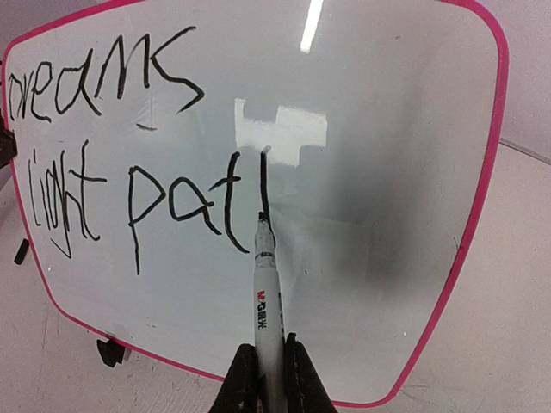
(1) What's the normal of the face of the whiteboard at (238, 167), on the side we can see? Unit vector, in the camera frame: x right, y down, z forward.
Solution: (-0.22, 0.37, -0.90)
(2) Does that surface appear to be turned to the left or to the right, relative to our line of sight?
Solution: left
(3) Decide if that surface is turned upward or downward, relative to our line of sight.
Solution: down
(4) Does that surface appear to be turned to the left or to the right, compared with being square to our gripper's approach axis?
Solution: left
